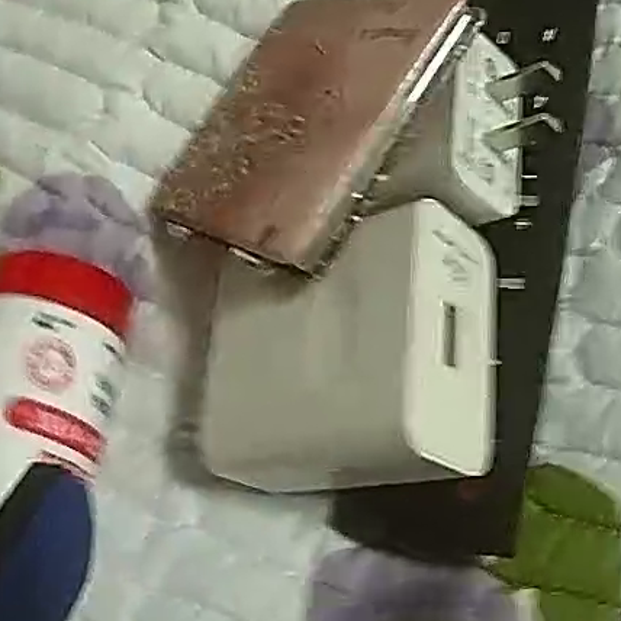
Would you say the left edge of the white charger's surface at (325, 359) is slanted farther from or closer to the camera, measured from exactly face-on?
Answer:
Farther.
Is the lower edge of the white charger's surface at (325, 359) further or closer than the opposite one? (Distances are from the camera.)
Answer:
Closer.
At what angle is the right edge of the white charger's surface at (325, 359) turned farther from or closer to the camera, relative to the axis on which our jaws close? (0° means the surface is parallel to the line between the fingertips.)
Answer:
Closer by 34°.
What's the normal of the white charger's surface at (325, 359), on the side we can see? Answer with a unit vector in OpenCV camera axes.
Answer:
x=-0.62, y=-0.30, z=-0.72
